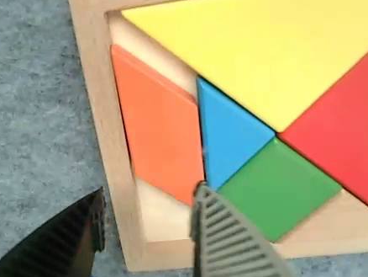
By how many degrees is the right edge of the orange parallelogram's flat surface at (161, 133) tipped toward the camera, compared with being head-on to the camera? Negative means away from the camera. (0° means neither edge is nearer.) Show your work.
Normal (right, down, forward): x=0.06, y=0.48, z=-0.88
Result: -1
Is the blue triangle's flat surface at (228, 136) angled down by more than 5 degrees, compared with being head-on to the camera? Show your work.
Normal (right, down, forward): x=0.08, y=0.46, z=-0.88
Result: Yep
